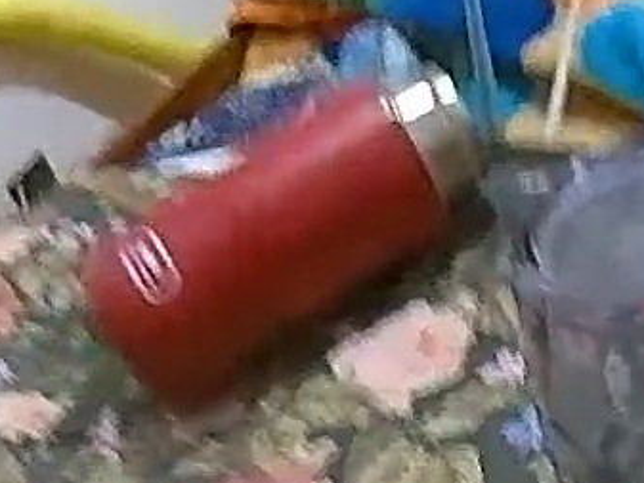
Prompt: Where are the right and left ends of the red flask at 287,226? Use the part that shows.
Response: 465,106 and 117,359

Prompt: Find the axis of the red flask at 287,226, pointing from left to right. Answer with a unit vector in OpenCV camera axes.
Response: (0.81, -0.58, 0.07)

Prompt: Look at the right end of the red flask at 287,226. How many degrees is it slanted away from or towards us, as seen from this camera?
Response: away by 3°

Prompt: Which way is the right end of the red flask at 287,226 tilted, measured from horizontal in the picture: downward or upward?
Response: up

